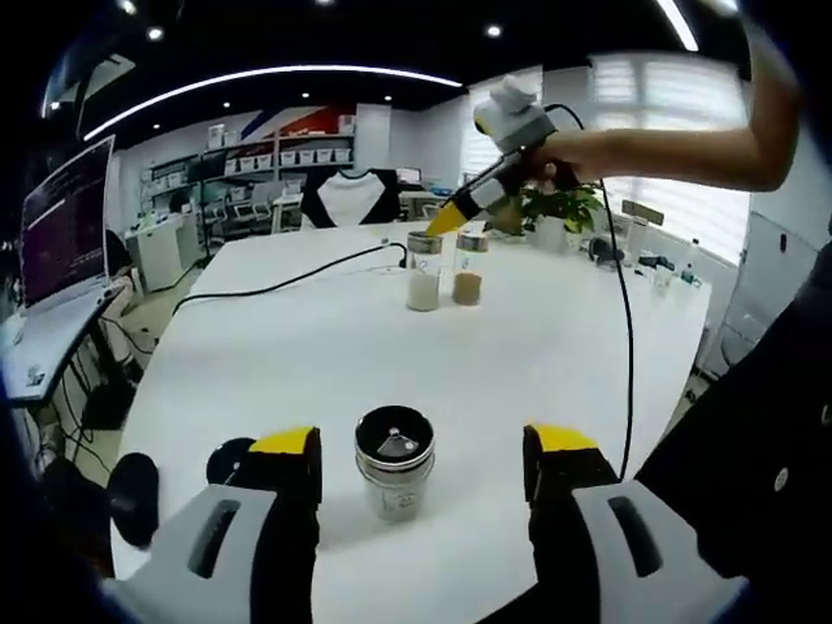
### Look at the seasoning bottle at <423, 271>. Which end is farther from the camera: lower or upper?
the lower end

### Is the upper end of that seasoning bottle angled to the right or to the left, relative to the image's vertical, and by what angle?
to the right by 3°

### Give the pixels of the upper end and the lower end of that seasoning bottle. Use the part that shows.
<425, 232> and <422, 310>

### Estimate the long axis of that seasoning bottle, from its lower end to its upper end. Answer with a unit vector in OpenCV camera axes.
x=0.03, y=-0.88, z=-0.46

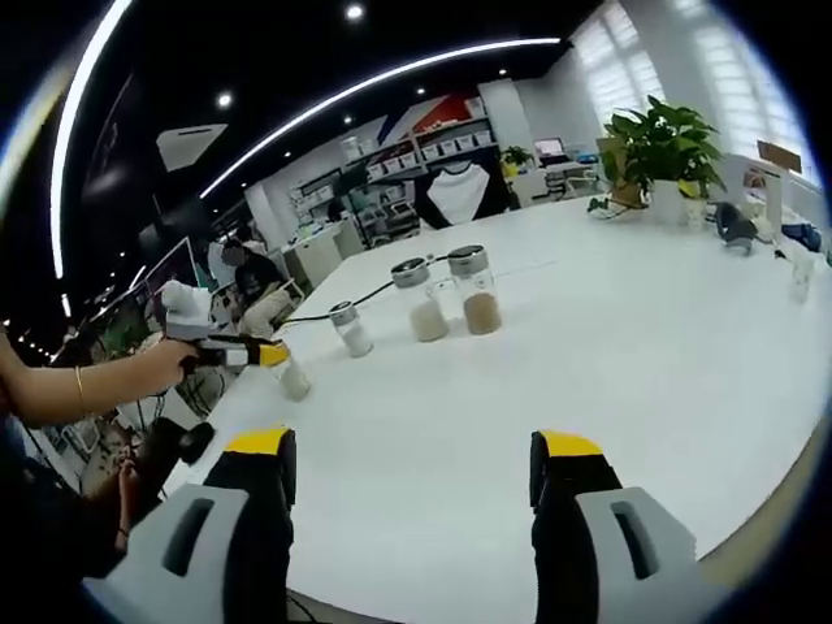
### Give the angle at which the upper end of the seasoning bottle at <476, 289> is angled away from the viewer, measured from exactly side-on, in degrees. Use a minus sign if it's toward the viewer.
-24

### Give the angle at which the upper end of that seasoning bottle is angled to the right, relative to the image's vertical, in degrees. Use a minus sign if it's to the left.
-16

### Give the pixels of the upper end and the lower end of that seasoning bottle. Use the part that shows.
<463, 246> and <488, 333>

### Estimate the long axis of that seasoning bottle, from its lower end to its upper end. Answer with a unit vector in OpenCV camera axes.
x=-0.35, y=-0.85, z=-0.40

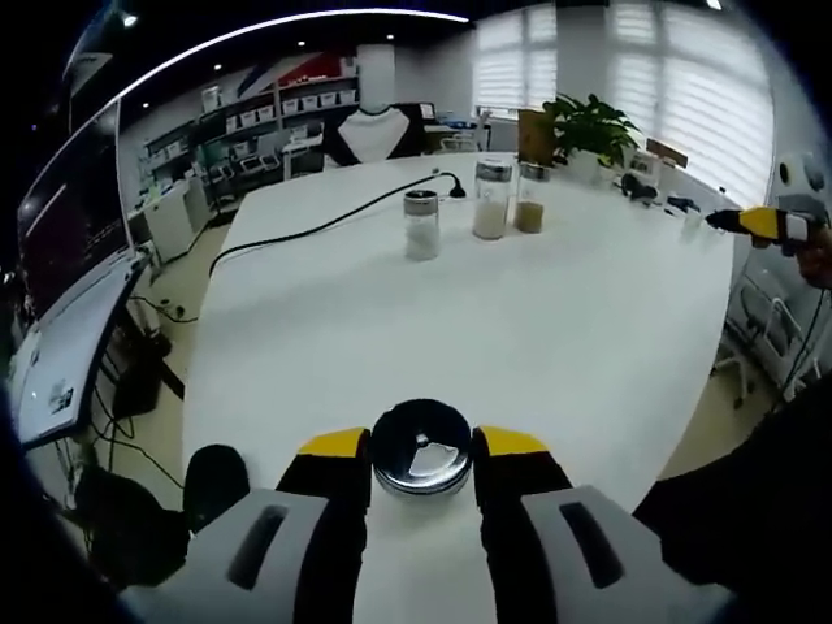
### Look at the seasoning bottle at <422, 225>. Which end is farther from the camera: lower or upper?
the lower end

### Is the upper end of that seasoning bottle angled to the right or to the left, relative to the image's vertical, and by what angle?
to the left by 3°

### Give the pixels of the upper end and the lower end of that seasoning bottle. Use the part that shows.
<420, 190> and <423, 260>

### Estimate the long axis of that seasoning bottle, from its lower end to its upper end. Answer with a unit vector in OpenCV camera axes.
x=-0.06, y=-0.75, z=-0.65

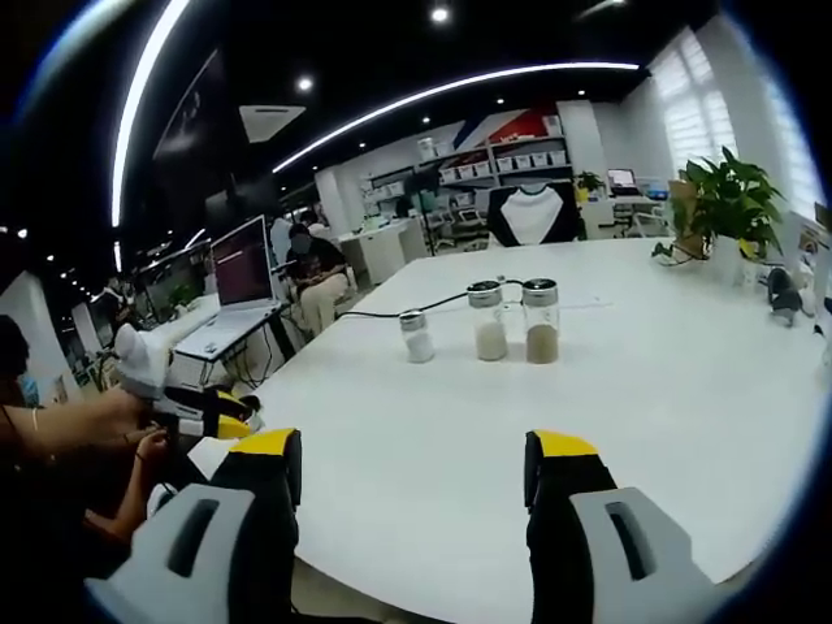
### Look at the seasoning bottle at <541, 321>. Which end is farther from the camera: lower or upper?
the lower end

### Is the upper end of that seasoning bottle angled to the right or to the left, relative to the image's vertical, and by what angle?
to the left by 3°

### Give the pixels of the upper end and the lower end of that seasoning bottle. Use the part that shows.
<538, 278> and <543, 363>

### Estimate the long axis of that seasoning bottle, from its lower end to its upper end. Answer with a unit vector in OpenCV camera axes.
x=-0.24, y=-0.91, z=-0.34

